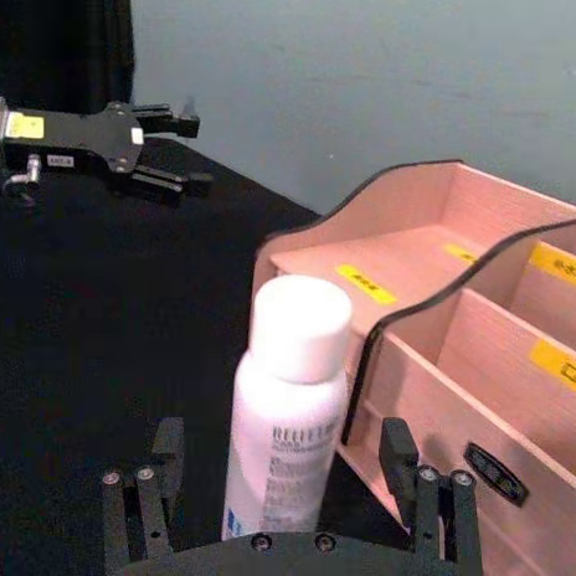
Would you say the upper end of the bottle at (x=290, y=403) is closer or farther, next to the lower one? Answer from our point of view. Closer
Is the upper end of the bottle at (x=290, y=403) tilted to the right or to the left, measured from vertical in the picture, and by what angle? 8 degrees to the right
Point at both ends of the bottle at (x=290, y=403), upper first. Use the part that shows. (x=308, y=275) and (x=269, y=547)
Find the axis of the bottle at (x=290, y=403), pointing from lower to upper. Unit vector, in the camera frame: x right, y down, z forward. (0.11, -0.90, -0.42)
